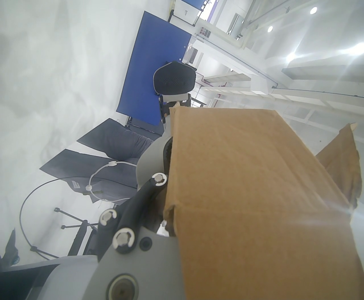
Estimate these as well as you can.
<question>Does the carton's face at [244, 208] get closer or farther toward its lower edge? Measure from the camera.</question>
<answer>Closer.</answer>
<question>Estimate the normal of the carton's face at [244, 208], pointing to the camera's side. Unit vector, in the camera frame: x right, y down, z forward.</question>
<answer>[0.05, -0.63, -0.77]</answer>
